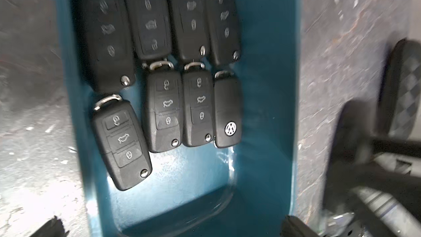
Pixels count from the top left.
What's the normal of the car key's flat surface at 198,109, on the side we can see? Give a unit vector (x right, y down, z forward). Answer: [0.57, 0.20, -0.80]
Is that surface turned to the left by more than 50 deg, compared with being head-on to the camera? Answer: no
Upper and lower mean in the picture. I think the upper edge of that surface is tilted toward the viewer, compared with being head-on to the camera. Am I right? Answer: yes
